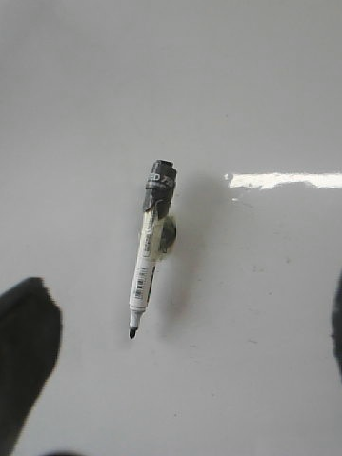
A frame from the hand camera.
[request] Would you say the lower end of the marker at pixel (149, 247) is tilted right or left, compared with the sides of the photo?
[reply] left
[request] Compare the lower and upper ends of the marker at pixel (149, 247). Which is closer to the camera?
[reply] the upper end
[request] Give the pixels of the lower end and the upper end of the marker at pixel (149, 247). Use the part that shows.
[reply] (132, 338) and (164, 160)
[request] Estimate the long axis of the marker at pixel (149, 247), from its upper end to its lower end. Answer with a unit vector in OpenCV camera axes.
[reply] x=-0.18, y=0.97, z=0.14
